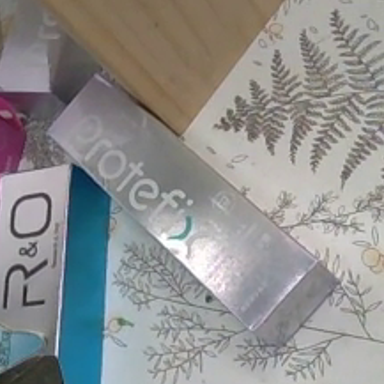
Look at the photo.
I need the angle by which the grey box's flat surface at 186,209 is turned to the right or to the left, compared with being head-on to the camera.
Left by 27°

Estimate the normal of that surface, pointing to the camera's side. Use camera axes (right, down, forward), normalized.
x=-0.43, y=-0.36, z=-0.83

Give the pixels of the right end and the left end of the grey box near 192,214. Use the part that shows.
306,320 and 73,102

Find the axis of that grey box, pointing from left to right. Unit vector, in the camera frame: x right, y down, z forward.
x=0.61, y=0.56, z=-0.56

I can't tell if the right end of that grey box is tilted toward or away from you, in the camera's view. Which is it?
Toward

